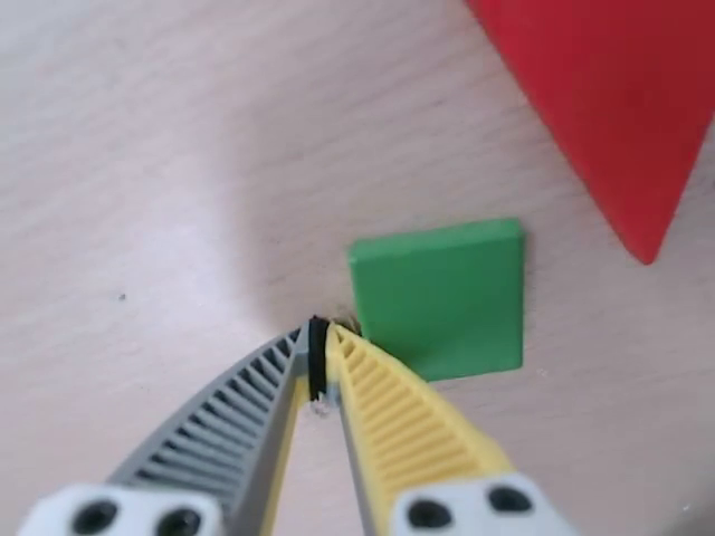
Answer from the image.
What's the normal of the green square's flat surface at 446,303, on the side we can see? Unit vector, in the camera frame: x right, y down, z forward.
[0.05, 0.52, -0.85]
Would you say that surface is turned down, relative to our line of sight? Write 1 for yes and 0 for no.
1
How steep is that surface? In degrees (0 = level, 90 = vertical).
3 degrees
